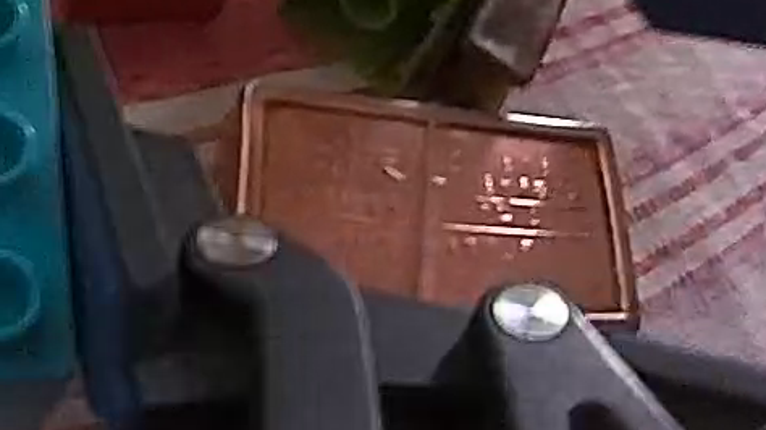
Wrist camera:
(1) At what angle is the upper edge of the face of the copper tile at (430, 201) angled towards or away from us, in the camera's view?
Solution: away by 31°
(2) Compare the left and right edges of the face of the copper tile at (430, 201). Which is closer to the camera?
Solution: left
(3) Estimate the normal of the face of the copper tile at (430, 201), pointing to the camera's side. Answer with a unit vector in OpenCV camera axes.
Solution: [0.39, -0.45, -0.80]
